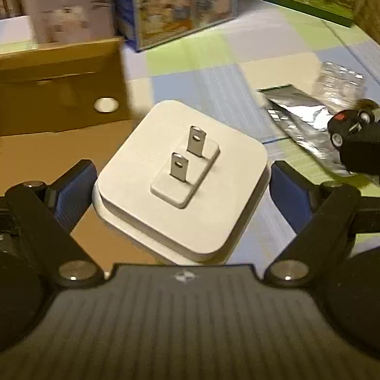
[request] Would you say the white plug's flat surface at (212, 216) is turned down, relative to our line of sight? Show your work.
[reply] Normal (right, down, forward): (0.08, -0.41, -0.91)
Result: no
